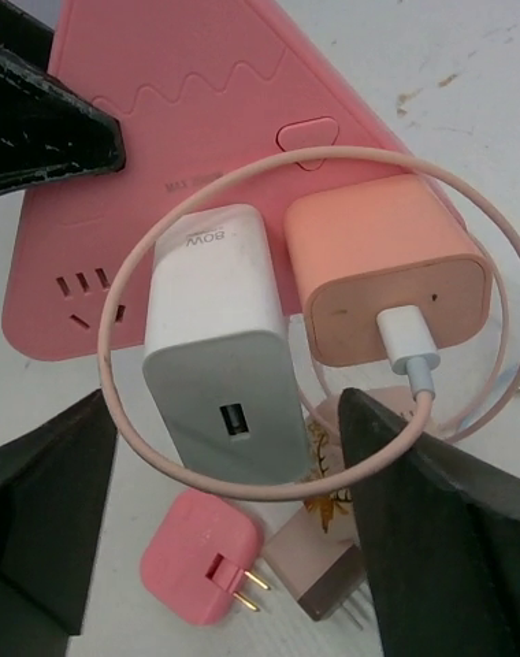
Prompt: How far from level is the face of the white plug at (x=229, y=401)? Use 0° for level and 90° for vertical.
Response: 64 degrees

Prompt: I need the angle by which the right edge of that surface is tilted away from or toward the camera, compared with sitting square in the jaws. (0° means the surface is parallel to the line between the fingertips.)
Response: away by 2 degrees

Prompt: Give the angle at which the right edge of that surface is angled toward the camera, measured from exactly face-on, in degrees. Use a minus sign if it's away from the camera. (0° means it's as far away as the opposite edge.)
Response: -2

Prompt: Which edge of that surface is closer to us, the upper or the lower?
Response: upper

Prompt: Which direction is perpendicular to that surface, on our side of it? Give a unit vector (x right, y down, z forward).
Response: x=0.07, y=0.60, z=-0.80

